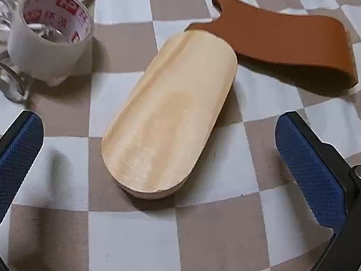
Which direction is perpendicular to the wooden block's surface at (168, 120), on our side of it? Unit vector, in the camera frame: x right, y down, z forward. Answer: [0.05, -0.35, -0.94]
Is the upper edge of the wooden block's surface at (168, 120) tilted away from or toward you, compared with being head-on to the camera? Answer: Away.
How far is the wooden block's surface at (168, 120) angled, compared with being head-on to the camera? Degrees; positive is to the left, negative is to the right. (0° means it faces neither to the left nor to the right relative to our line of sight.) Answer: -1
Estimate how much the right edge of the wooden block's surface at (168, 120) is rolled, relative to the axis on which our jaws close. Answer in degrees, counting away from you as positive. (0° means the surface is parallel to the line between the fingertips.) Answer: -1
